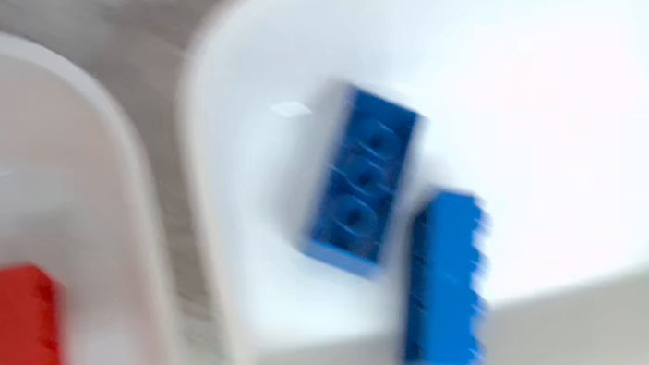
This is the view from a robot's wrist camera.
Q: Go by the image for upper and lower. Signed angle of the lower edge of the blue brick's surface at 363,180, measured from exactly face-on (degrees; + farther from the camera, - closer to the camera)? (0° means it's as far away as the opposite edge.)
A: -19
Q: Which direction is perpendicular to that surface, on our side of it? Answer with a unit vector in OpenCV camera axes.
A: (0.05, -0.32, -0.95)
